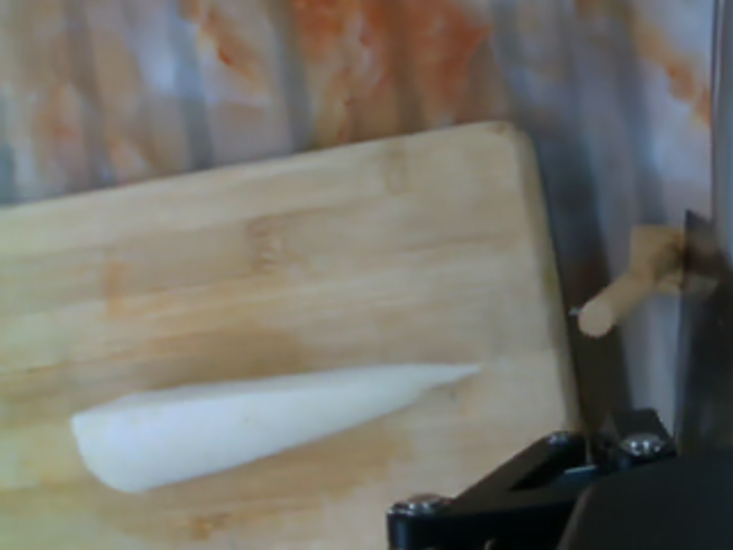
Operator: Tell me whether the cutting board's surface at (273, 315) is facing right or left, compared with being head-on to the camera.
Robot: Left.
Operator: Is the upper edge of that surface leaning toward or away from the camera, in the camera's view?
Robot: Toward.
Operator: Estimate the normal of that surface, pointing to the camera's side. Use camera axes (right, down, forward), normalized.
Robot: x=-0.44, y=0.12, z=-0.89
